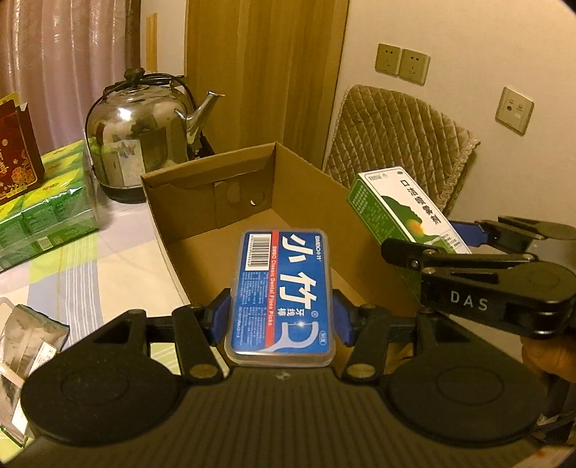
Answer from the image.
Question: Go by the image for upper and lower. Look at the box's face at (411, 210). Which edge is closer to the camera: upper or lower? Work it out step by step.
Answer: Normal (right, down, forward): (0.15, -0.57, -0.81)
Result: Lower

